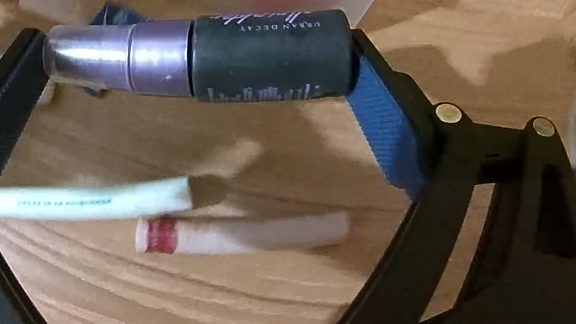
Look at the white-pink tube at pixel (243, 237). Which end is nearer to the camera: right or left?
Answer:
The left end.
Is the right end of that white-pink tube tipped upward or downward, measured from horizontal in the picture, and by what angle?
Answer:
1° upward.
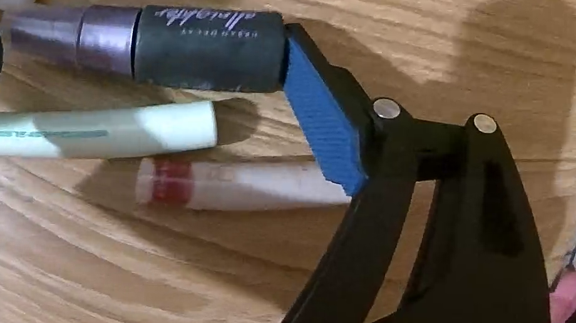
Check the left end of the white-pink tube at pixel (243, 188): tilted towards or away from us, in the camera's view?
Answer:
Towards us.
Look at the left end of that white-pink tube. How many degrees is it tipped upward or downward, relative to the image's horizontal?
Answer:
1° upward.
